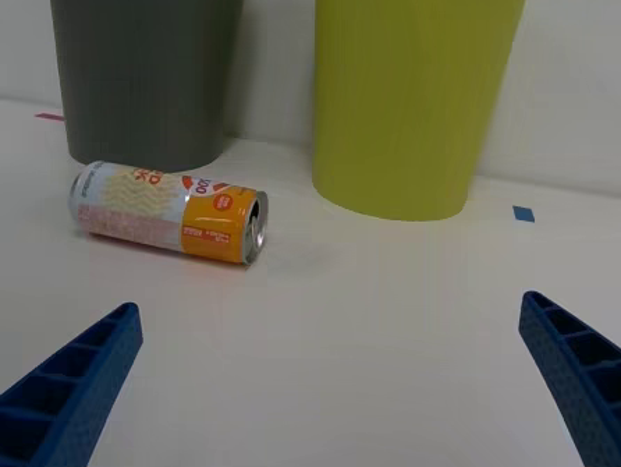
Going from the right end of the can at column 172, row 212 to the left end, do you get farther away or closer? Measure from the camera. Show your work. Ends: left column 70, row 191; right column 265, row 231
Axis, right to left (right, down, forward): (-0.97, -0.20, 0.17)
Result: Farther away.
